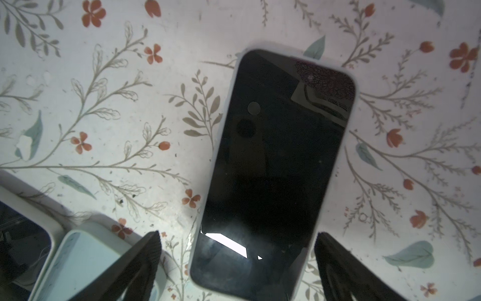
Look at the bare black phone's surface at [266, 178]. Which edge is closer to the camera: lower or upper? upper
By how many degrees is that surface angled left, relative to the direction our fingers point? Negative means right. 2
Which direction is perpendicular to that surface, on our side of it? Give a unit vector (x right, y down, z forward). (-0.01, 0.13, -0.99)
